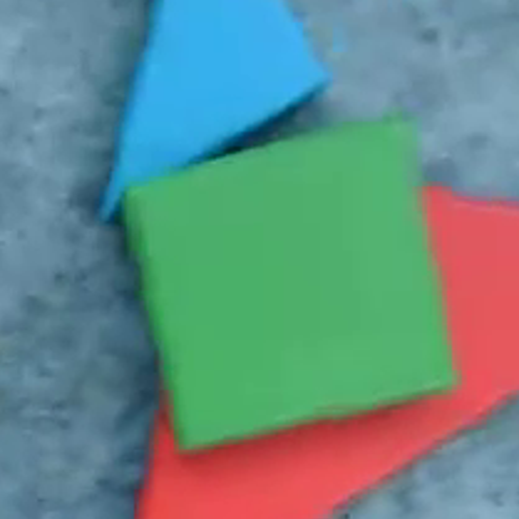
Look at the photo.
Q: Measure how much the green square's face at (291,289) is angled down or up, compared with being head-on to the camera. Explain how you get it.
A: Normal (right, down, forward): (0.09, -0.05, -0.99)
Result: 1° up
